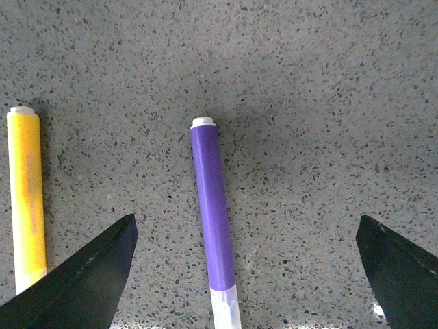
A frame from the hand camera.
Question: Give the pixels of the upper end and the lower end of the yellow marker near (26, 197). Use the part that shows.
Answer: (22, 106) and (31, 290)

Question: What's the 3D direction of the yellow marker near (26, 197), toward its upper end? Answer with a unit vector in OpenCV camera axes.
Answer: (-0.06, -1.00, 0.04)

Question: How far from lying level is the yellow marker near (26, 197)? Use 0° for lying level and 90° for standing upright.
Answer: 2°

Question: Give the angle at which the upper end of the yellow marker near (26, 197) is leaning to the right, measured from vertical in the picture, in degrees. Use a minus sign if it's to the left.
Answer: -3

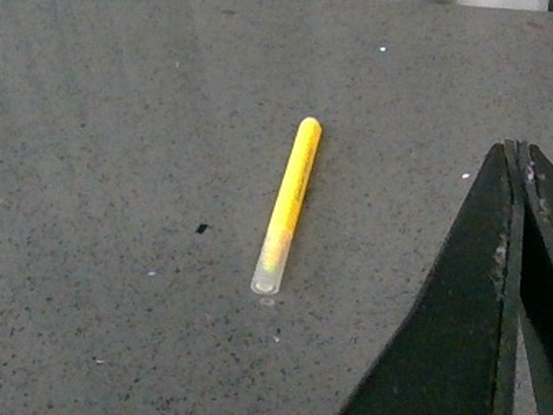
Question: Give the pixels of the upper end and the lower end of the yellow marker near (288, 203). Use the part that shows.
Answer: (312, 118) and (263, 294)

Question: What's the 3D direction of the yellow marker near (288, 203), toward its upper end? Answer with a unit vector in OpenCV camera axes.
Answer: (0.21, -0.76, 0.62)

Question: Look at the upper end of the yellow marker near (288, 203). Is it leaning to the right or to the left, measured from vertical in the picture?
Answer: right

